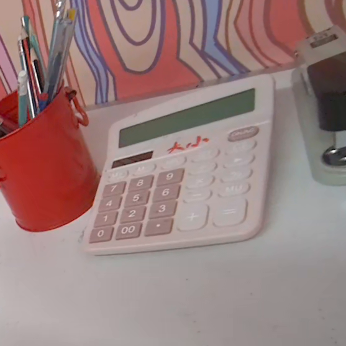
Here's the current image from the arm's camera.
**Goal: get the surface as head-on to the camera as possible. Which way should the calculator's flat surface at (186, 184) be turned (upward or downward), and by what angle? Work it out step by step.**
Normal (right, down, forward): (-0.28, -0.69, -0.66)
Result: Turn it 45 deg downward

